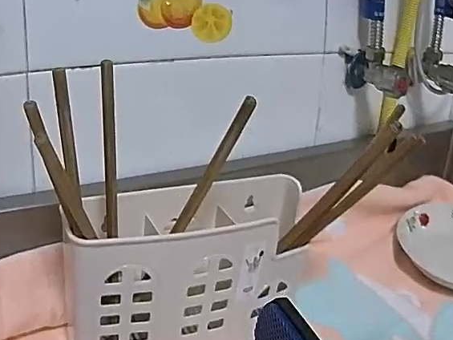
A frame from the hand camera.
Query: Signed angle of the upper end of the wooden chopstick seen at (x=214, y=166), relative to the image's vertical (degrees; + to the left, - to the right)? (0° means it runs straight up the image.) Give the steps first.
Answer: Ends: upper (x=252, y=97); lower (x=174, y=235)
Result: -30
